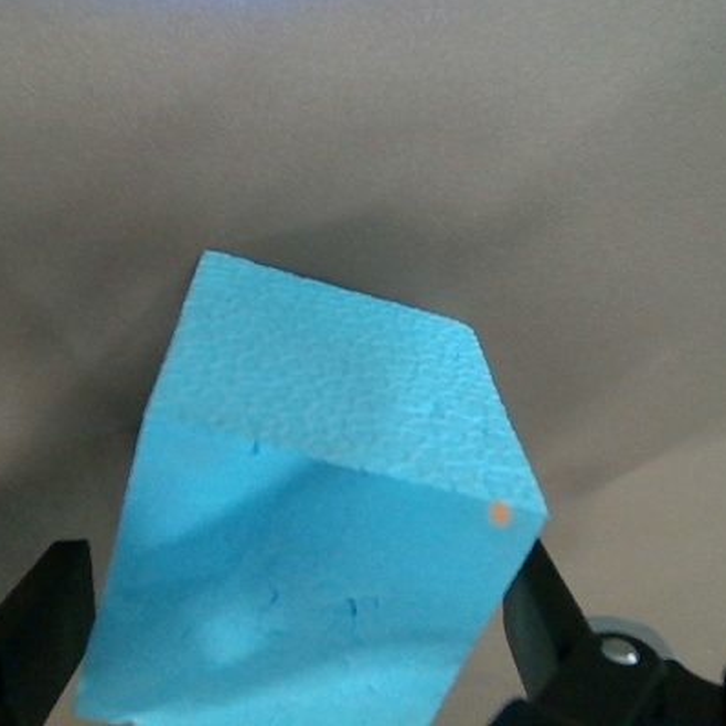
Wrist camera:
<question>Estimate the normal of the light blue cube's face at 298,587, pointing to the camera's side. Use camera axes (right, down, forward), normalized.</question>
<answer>(0.04, 0.49, -0.87)</answer>
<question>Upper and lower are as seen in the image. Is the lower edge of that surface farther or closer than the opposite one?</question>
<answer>Farther.</answer>
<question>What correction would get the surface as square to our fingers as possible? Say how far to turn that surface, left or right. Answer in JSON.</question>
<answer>{"turn": "left", "degrees": 1}</answer>
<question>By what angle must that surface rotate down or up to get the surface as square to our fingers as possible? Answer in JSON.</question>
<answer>{"turn": "up", "degrees": 17}</answer>
